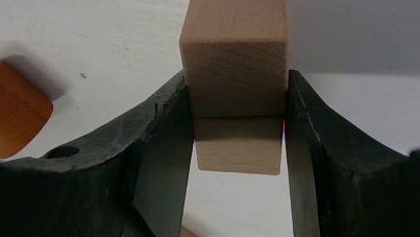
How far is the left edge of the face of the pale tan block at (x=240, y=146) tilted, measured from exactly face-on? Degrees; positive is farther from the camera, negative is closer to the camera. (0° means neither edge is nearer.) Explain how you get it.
Normal (right, down, forward): x=-0.11, y=0.71, z=-0.69
Result: 5
